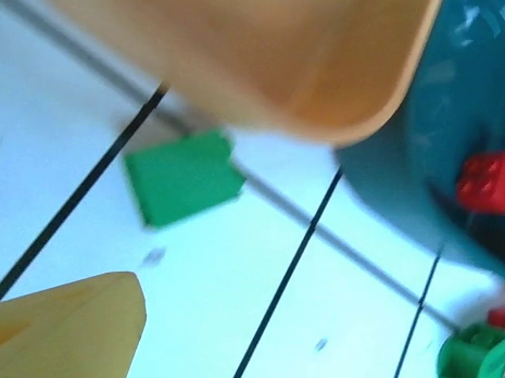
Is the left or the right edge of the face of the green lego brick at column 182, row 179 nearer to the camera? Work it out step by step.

Normal (right, down, forward): [0.45, 0.01, -0.89]
Result: Left.

